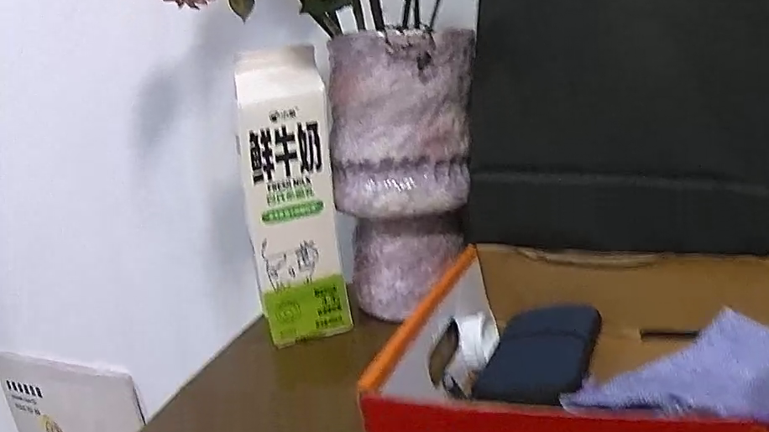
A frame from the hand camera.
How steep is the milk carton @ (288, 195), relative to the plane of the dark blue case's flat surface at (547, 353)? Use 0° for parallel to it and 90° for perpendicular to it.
88°
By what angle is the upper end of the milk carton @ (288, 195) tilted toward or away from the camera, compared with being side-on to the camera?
Toward by 9°
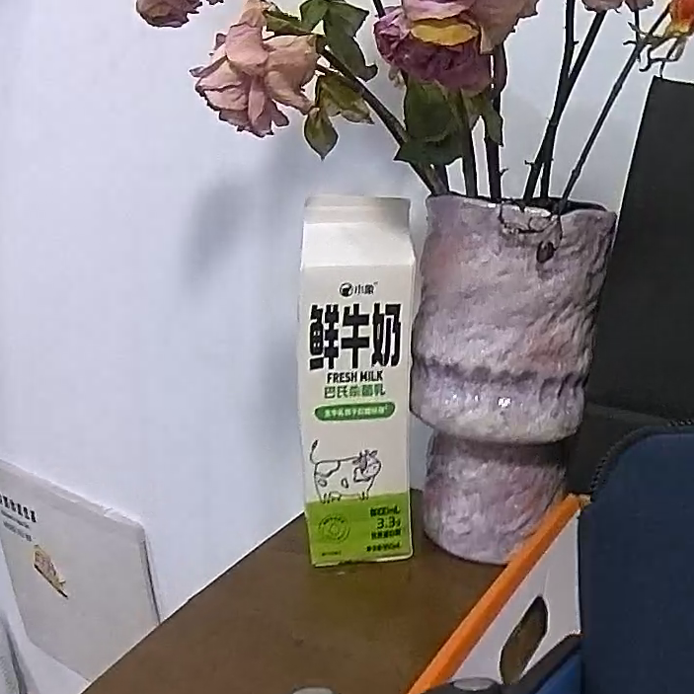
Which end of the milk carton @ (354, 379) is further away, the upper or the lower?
Lower
